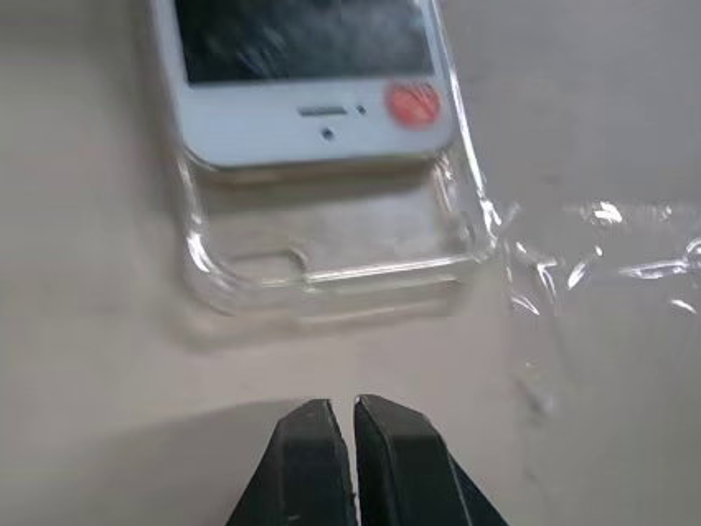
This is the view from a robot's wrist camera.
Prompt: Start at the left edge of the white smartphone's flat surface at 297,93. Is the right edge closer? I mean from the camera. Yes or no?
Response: No.

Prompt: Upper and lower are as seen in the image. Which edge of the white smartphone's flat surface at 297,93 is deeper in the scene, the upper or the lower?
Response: Upper.

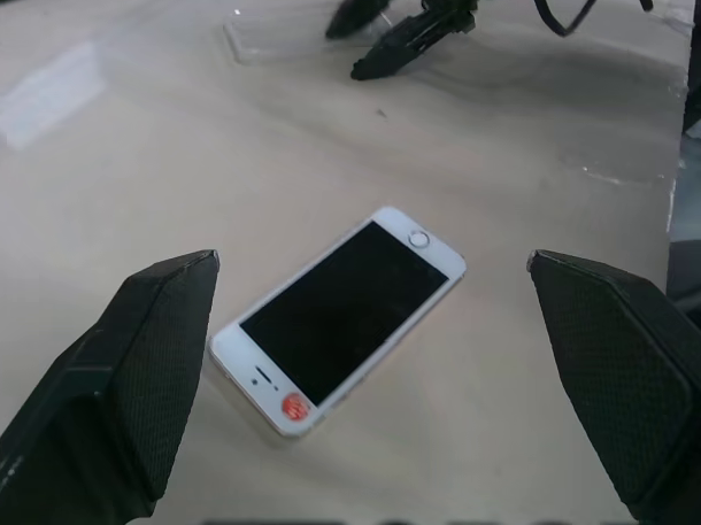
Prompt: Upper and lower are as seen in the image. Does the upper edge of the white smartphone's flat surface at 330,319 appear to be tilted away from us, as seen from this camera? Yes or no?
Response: Yes.

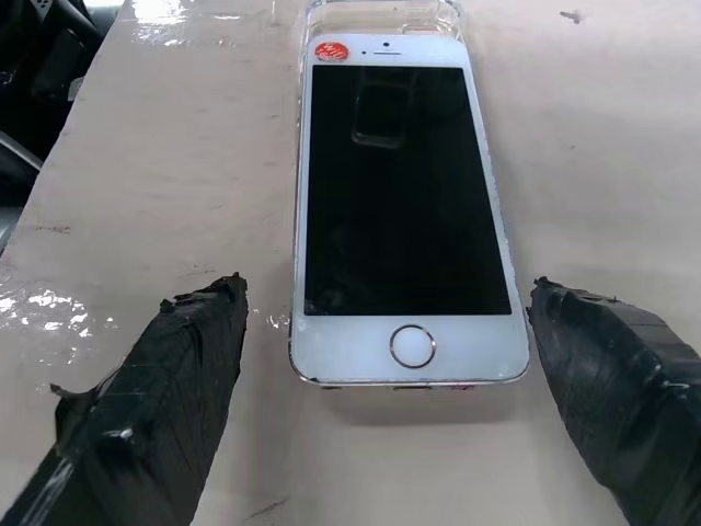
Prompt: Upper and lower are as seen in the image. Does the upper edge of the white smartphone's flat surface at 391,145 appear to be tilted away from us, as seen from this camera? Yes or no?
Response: Yes.

